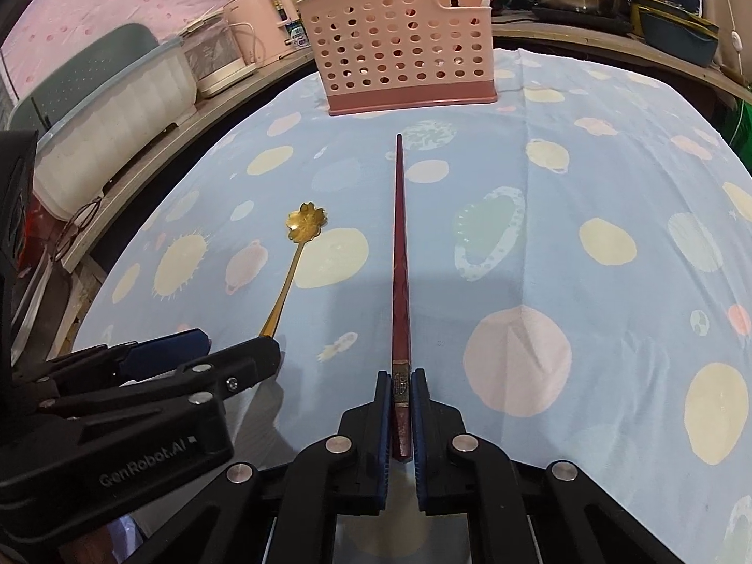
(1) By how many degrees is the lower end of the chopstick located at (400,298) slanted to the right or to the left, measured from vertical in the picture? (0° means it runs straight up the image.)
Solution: Right by 1°.
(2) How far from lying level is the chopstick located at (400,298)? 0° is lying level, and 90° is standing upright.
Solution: 3°.
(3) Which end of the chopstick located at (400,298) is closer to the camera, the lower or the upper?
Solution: Lower.
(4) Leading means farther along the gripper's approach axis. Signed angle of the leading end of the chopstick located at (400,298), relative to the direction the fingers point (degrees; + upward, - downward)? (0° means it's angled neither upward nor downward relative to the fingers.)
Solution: 38
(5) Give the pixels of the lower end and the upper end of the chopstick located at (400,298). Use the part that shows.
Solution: (402,461) and (399,134)
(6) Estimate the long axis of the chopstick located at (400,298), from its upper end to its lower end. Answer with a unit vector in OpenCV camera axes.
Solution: (-0.04, 0.76, -0.65)
